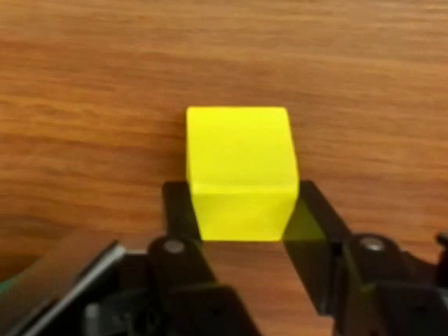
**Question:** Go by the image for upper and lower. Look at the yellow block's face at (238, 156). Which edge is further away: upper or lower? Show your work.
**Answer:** Normal (right, down, forward): (0.07, -0.60, -0.80)
Result: the upper edge

